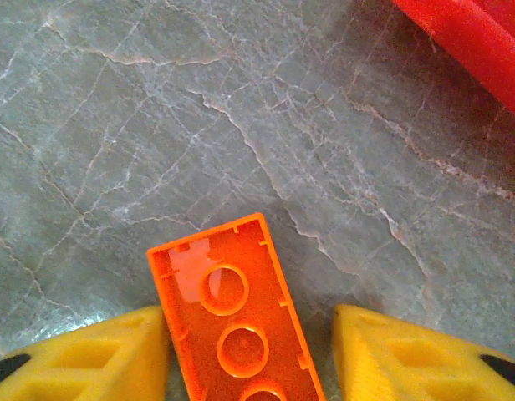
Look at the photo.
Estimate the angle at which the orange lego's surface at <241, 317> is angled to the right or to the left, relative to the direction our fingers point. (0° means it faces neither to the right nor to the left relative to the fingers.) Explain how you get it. Normal (right, down, forward): (0.00, -0.06, -1.00)
Fingers: (-0.02, -0.44, 0.90)
Result: 1° left.
